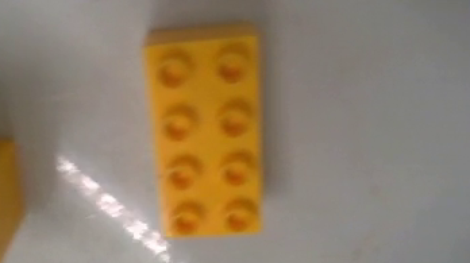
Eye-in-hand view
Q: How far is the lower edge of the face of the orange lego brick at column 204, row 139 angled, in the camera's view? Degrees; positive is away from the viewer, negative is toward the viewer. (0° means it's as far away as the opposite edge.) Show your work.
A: Normal (right, down, forward): x=0.09, y=0.35, z=-0.93
Result: 21
